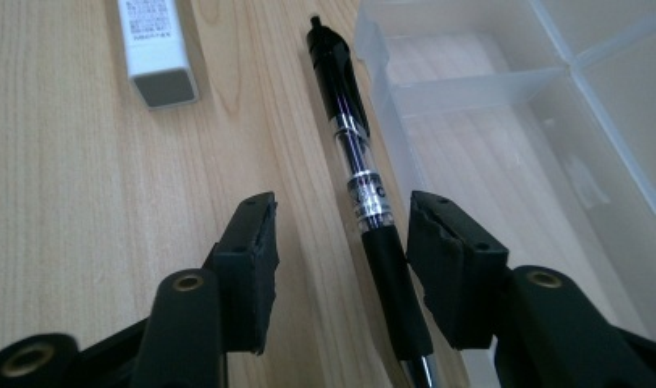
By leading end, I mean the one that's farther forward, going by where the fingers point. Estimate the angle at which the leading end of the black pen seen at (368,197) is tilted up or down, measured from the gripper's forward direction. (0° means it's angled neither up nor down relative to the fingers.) Up by 52°
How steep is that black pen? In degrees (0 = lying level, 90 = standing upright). 1°
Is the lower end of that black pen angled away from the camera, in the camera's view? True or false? False
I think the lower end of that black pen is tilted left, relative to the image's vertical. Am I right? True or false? False
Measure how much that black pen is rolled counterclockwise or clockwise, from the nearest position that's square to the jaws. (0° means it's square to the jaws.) Counterclockwise by 16°
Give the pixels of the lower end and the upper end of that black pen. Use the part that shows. (423,387) and (316,16)
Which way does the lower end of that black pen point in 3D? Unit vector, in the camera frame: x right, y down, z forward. x=0.23, y=0.92, z=-0.32
